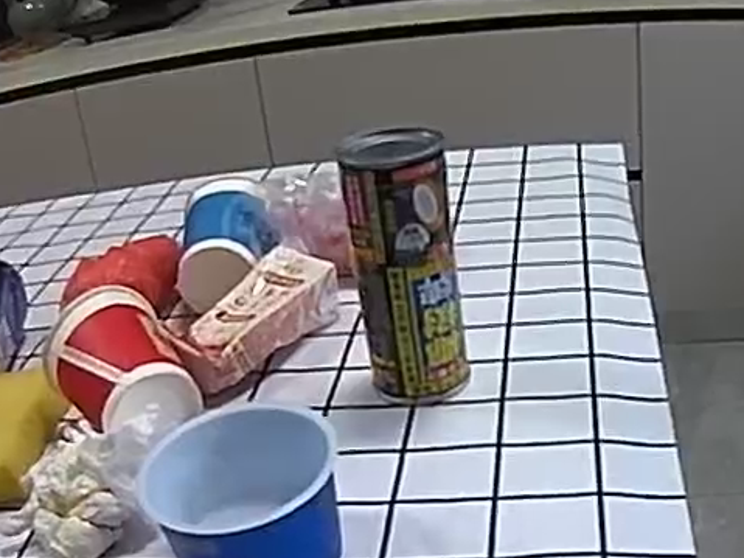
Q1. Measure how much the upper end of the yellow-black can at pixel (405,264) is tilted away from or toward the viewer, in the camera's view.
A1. Toward by 24 degrees.

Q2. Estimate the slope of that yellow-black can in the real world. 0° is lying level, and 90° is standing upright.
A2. 89 degrees.

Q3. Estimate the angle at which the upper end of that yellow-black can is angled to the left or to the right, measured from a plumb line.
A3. Left by 1 degree.

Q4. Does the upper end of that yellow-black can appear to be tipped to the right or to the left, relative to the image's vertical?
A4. Left.

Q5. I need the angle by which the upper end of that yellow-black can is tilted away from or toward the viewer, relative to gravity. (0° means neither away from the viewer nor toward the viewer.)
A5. Away by 1 degree.

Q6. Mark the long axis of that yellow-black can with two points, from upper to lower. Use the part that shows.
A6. (386,127) and (426,400)

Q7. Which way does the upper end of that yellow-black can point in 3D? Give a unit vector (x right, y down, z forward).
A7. x=-0.16, y=-0.90, z=-0.40

